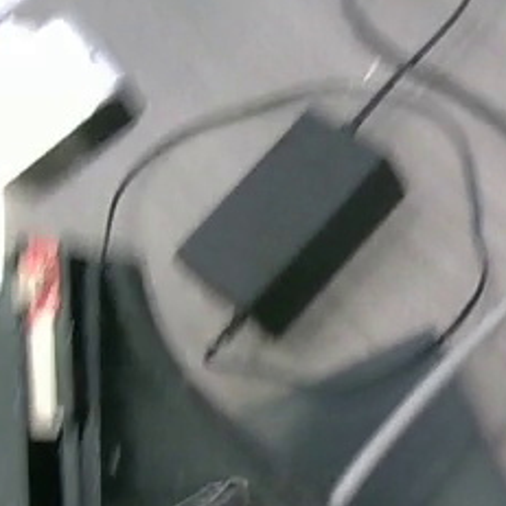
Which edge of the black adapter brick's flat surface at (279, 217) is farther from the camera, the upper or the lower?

the upper edge

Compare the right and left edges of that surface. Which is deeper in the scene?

the left edge

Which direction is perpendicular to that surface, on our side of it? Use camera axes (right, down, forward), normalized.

[-0.38, -0.50, -0.78]

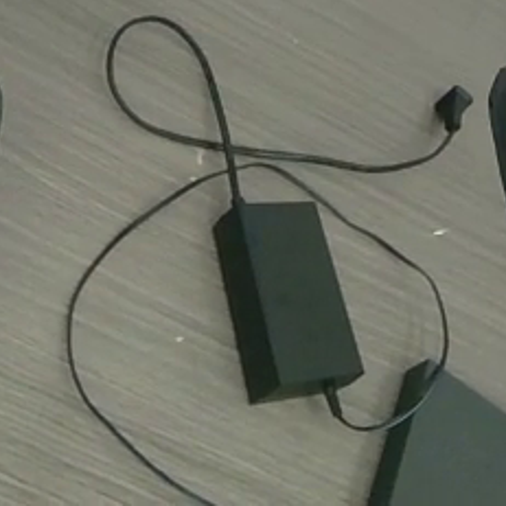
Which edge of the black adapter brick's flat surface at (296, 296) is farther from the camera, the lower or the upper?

the upper edge

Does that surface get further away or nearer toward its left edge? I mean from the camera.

nearer

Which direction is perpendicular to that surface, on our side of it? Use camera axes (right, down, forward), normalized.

[0.43, -0.39, -0.81]

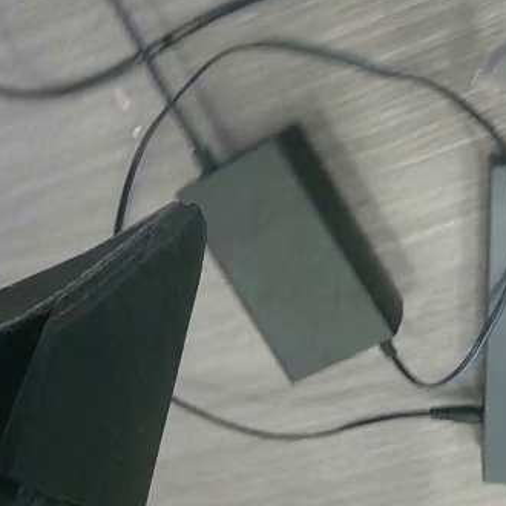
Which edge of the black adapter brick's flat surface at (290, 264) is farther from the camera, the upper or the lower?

the lower edge

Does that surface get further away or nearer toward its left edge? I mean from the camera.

further away

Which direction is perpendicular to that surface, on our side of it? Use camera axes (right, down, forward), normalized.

[-0.30, 0.35, -0.89]

